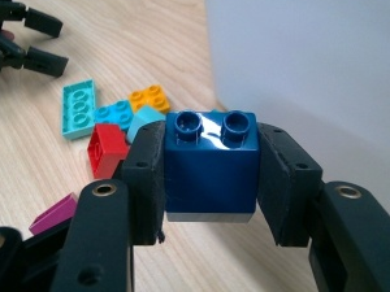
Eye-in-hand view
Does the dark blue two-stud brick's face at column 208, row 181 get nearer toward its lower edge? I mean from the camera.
no
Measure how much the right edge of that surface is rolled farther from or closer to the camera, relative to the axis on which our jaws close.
closer to the camera by 4 deg
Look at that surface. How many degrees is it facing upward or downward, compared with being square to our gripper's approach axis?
0 deg
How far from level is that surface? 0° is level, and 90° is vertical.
54 deg
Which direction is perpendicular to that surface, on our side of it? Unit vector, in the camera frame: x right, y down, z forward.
(-0.03, 0.34, -0.94)
